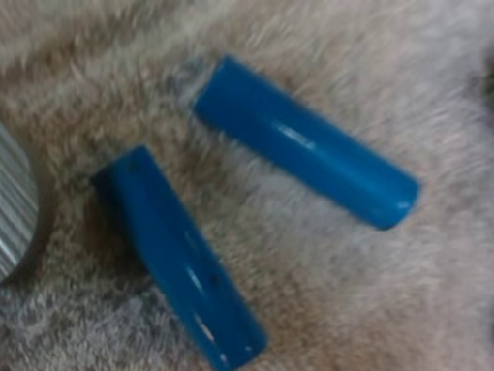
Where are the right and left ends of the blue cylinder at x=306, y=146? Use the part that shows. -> x=406, y=214 and x=209, y=80
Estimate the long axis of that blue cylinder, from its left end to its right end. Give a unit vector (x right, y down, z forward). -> [0.82, 0.55, 0.15]
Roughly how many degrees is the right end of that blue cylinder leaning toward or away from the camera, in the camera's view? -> 11 deg away
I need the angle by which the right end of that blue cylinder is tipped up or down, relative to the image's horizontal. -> 34 deg down
